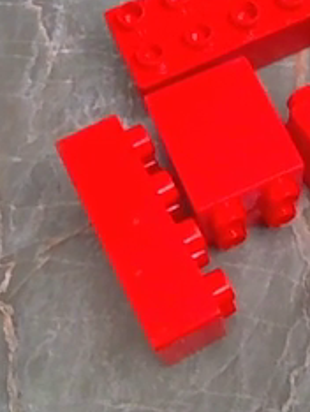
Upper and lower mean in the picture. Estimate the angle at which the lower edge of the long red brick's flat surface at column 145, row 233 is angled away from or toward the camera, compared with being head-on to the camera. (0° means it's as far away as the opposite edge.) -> Toward by 20 degrees.
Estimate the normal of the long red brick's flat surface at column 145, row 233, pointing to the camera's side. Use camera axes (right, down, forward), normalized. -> x=-0.13, y=-0.37, z=-0.92
